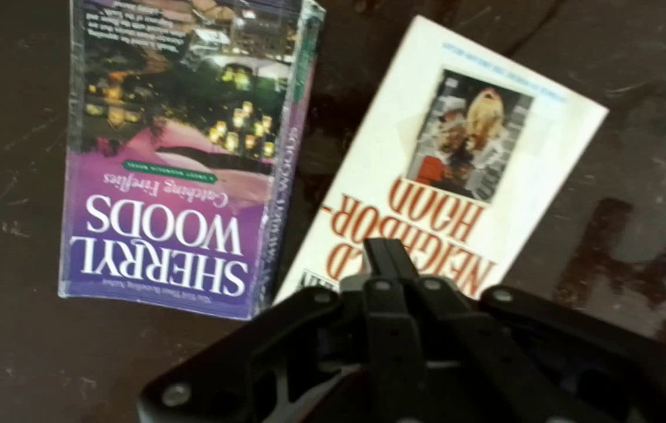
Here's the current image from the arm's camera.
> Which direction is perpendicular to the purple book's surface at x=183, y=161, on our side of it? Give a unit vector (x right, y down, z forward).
(0.00, 0.23, -0.97)
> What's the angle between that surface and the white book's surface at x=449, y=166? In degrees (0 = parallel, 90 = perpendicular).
1°
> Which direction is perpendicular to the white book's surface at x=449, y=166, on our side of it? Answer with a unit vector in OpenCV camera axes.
(0.01, 0.22, -0.98)
